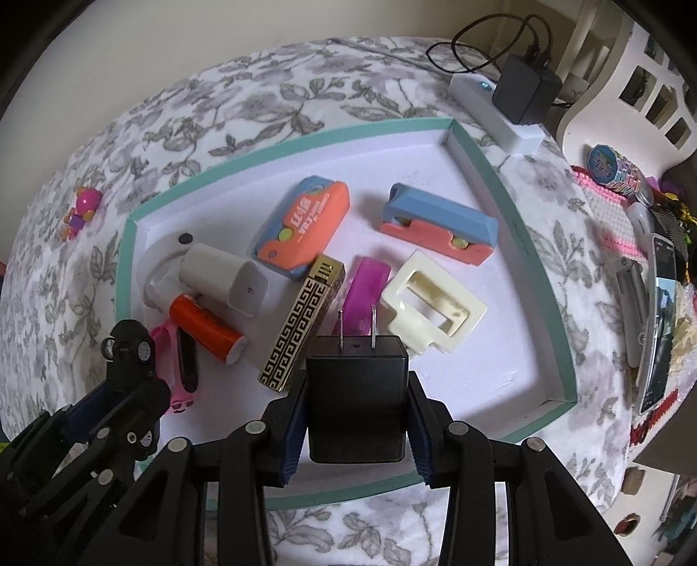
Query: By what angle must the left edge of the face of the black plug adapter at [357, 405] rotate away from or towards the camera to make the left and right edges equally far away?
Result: Turn it 2 deg towards the camera.
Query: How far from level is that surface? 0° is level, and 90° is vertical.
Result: 21 deg.
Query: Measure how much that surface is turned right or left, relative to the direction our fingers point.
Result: 3 deg left.
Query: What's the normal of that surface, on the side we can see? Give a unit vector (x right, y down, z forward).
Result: x=-0.06, y=0.04, z=-1.00
